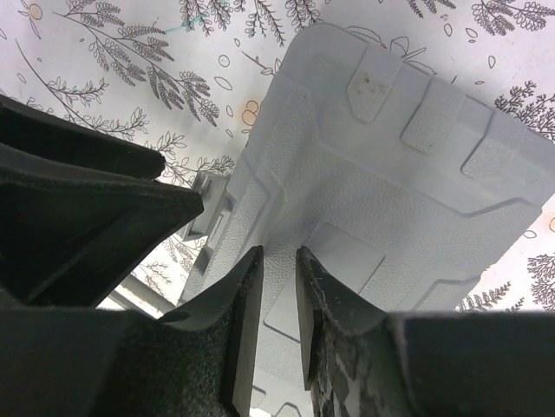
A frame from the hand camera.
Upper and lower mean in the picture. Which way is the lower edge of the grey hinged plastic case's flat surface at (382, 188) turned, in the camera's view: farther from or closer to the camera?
farther
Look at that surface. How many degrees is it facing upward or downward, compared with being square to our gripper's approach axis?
27 degrees up
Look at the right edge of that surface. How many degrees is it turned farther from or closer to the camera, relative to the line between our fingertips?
10 degrees closer
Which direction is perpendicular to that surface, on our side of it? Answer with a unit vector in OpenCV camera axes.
(-0.18, 0.37, -0.91)
